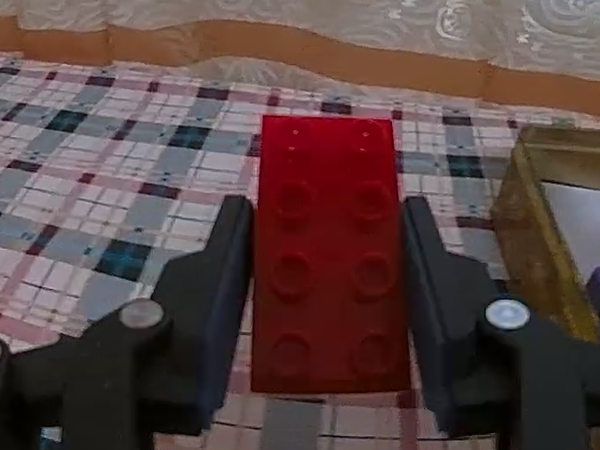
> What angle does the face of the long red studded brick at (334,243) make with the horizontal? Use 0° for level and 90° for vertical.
27 deg
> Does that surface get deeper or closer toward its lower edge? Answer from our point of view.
Closer
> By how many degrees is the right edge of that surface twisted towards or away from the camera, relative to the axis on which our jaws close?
Away by 2 deg
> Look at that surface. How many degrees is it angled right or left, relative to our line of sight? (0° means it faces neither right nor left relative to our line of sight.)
Right by 5 deg
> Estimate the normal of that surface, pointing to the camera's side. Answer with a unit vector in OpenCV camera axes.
(0.02, -0.37, -0.93)
